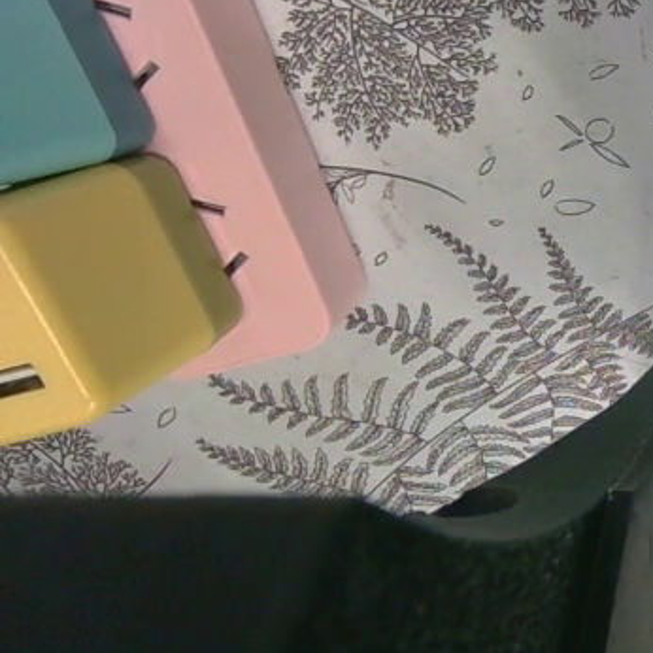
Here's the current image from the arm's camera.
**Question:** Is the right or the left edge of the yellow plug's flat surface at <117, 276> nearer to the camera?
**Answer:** left

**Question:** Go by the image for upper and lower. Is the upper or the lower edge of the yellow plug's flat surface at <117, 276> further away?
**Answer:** upper

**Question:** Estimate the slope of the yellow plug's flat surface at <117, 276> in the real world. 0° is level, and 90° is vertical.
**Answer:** 88°

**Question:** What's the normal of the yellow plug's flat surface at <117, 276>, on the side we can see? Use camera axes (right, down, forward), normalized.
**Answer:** (0.83, -0.23, -0.51)

